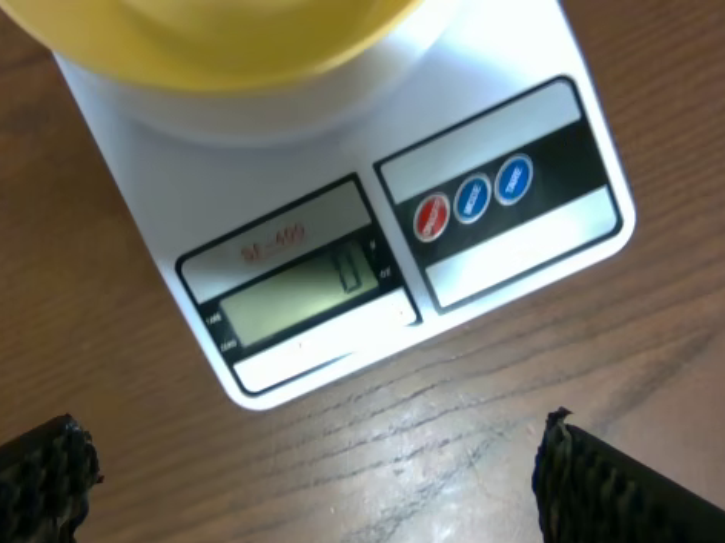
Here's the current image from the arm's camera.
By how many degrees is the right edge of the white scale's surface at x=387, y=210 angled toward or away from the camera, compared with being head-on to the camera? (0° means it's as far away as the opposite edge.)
8° away
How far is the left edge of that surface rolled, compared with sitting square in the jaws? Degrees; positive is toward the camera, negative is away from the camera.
0
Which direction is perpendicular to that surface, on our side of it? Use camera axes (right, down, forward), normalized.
(0.08, 0.18, -0.98)
